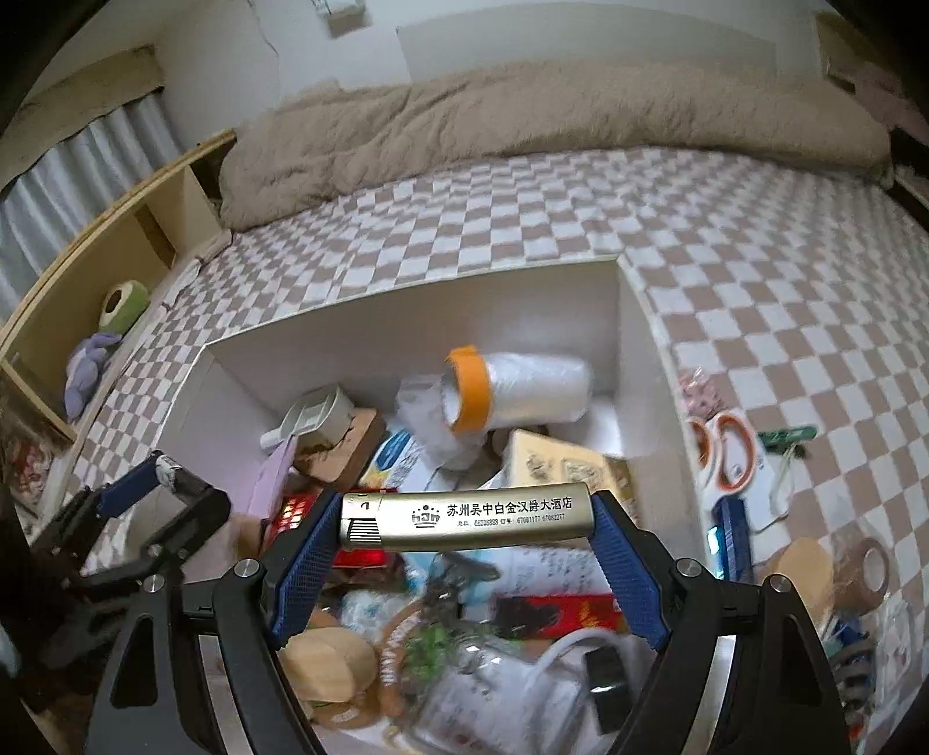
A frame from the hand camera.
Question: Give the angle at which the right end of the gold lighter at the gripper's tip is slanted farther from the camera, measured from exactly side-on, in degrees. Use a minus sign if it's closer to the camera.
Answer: 2

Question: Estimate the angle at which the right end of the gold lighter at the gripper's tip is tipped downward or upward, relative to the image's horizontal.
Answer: up by 5 degrees

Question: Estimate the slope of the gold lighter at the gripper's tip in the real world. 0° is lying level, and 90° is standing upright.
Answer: 13 degrees

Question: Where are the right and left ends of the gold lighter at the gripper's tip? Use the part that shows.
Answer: <593, 504> and <338, 527>

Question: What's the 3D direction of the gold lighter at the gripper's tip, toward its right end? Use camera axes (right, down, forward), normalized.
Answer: [1.00, -0.08, 0.05]

